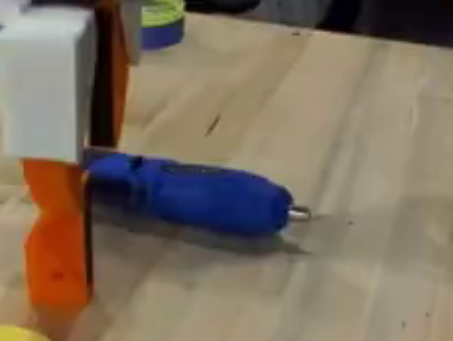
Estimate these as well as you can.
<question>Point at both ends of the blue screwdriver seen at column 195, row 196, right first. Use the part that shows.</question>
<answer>column 309, row 220 and column 83, row 172</answer>
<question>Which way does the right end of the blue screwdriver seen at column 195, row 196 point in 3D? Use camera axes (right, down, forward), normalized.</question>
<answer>[0.96, 0.20, -0.21]</answer>
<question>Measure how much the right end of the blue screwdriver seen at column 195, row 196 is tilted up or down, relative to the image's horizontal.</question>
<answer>12 deg down</answer>
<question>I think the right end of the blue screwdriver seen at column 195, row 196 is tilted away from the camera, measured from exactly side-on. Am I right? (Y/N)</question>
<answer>N</answer>
